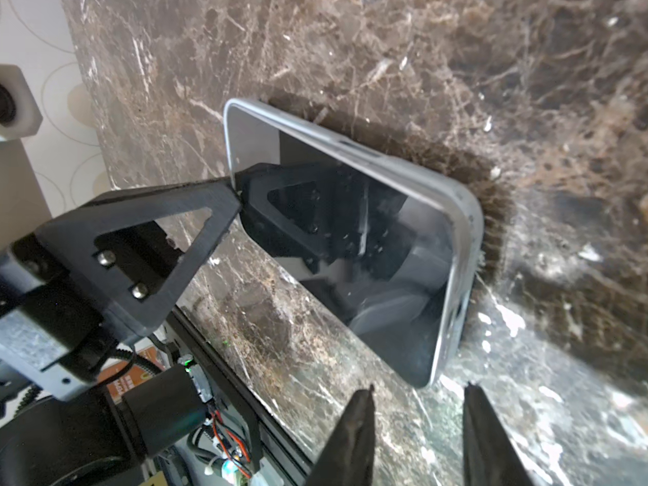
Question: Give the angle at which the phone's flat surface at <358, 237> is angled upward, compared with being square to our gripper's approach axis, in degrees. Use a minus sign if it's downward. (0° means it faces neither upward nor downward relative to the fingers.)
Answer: 6

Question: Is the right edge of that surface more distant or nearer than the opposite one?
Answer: Nearer

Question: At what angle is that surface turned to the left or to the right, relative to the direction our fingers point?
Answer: 39 deg left

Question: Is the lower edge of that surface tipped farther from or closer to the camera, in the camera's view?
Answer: Farther

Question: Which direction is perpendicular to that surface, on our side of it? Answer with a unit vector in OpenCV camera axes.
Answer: x=-0.79, y=0.33, z=-0.52

